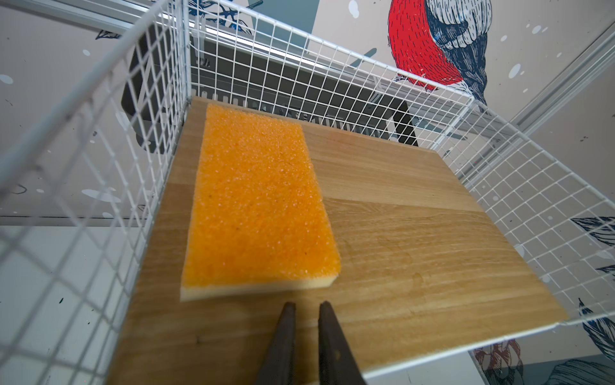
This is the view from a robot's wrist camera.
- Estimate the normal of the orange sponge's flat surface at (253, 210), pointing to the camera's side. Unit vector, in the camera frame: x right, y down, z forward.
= x=0.33, y=-0.64, z=-0.69
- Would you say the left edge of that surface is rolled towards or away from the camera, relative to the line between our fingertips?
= Towards the camera.
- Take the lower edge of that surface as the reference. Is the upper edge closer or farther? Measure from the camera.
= Farther.
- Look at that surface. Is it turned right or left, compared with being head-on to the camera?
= Right.
